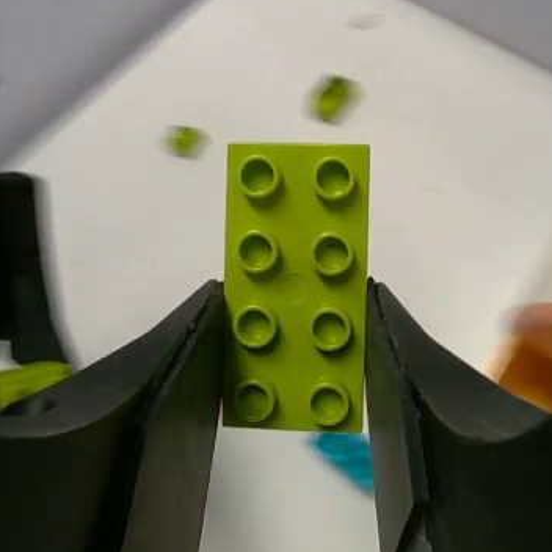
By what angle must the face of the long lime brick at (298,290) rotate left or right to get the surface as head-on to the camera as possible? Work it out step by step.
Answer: Normal (right, down, forward): (-0.12, -0.01, -0.99)
Result: Turn it right by 5 degrees.
